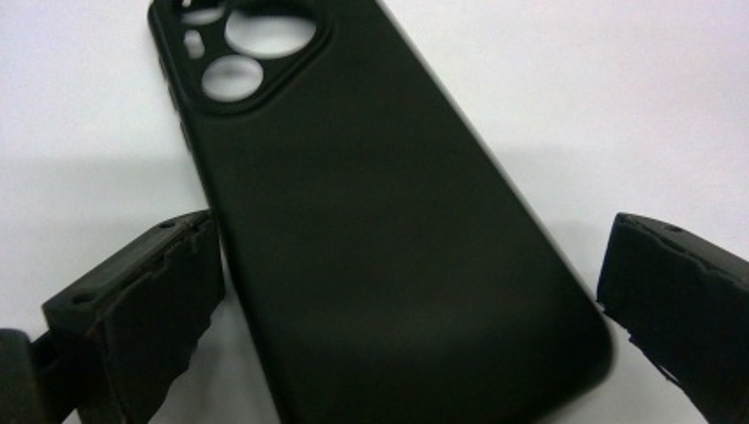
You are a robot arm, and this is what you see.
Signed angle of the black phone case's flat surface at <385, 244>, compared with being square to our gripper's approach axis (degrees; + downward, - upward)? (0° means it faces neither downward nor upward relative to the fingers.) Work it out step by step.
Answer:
Normal (right, down, forward): (0.07, -0.43, -0.90)
Fingers: (0.00, -0.30, 0.95)
Result: -43
